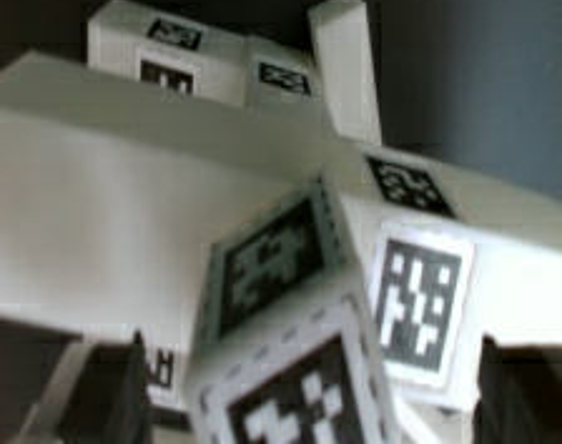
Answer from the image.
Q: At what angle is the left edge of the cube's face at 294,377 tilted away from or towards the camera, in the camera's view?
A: towards the camera by 4 deg
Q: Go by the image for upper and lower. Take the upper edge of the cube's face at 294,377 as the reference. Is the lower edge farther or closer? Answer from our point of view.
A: farther
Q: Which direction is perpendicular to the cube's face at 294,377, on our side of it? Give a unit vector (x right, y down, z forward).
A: x=0.02, y=0.36, z=-0.93
